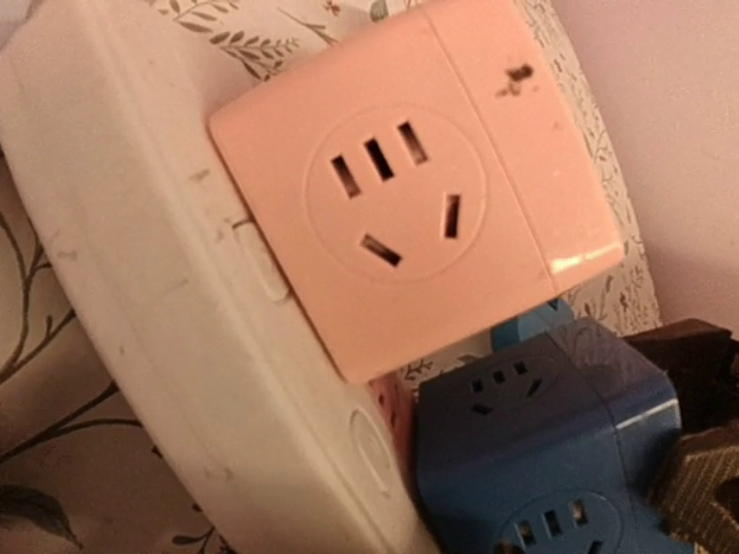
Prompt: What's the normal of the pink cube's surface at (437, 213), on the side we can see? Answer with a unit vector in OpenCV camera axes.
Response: x=-0.06, y=0.17, z=-0.98

